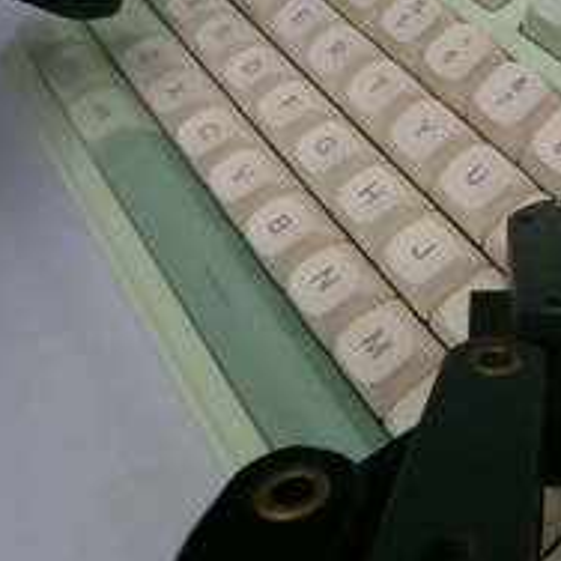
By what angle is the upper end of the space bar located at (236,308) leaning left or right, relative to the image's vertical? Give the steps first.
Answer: Ends: upper (117,136); lower (350,470)
Result: left by 35 degrees
